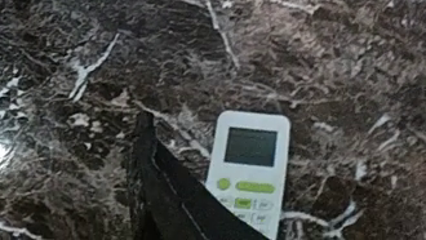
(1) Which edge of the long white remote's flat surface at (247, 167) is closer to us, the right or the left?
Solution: the left edge
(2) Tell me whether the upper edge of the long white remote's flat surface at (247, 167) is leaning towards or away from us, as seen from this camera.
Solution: away from us
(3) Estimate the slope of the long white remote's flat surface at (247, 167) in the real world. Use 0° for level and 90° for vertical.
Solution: 1 deg
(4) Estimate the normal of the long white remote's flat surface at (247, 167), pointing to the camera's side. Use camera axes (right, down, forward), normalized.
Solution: [0.12, -0.36, -0.92]
